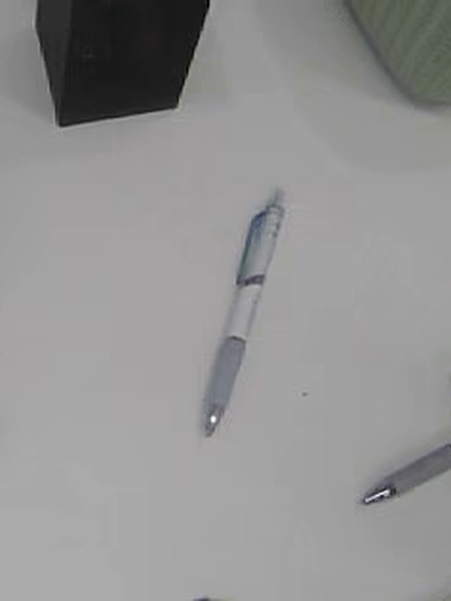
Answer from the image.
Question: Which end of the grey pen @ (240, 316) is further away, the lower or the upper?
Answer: Upper

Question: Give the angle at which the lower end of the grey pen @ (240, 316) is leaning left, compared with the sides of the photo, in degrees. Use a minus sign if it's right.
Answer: 15

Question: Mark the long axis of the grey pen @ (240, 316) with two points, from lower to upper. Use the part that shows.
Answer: (208, 436) and (274, 190)

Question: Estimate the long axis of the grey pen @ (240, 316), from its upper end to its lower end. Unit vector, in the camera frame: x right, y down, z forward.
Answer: (-0.22, 0.87, -0.43)

